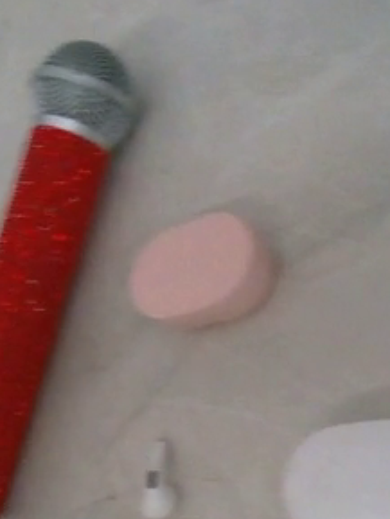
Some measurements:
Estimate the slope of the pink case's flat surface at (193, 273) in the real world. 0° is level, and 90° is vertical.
1 deg.
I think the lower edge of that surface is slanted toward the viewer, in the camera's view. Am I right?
Yes.
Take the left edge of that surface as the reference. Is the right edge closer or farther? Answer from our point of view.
Closer.
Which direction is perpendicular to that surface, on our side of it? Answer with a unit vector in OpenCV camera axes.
x=-0.55, y=-0.35, z=-0.76
